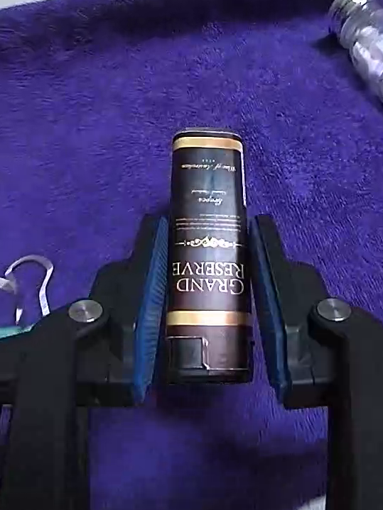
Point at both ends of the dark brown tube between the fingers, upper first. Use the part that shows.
[208, 129] and [211, 382]
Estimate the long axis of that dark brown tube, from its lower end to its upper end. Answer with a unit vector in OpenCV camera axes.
(0.01, -0.97, 0.25)
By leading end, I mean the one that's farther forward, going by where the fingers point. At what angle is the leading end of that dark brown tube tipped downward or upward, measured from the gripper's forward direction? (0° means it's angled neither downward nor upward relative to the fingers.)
up by 42°
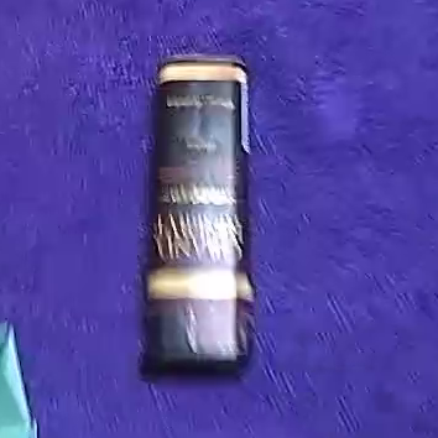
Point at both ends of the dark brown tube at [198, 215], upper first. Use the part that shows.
[203, 56] and [193, 374]
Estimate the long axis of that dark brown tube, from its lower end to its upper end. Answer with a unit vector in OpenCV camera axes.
(0.01, -0.93, 0.37)
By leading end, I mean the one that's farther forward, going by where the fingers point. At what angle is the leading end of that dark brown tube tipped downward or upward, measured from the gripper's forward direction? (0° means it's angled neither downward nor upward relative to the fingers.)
up by 36°
